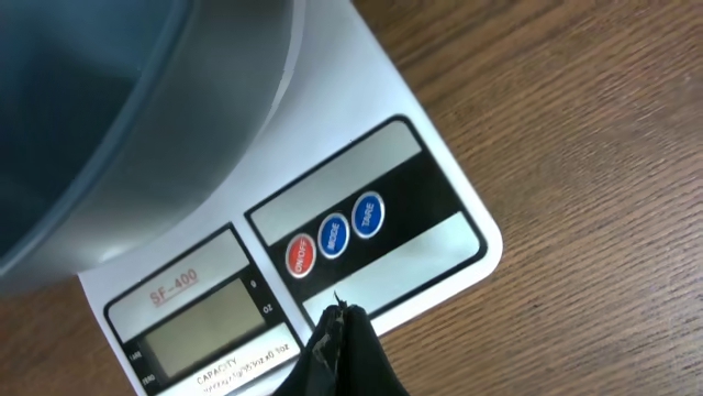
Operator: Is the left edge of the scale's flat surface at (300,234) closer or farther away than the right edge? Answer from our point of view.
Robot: farther away
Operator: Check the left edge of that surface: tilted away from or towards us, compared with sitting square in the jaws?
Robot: away
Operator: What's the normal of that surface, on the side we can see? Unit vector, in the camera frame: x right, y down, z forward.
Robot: [-0.18, 0.01, -0.98]
